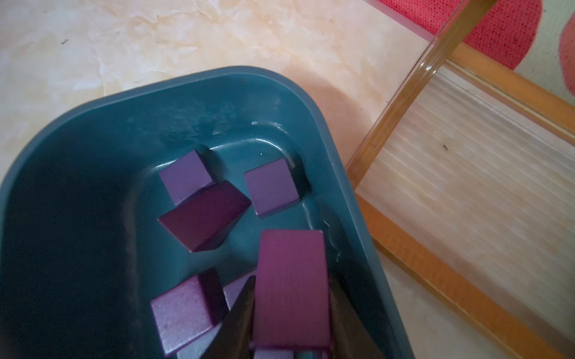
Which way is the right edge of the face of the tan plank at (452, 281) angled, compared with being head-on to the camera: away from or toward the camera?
away

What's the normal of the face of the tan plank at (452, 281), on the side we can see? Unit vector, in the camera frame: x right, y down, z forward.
(0.15, -0.40, -0.90)

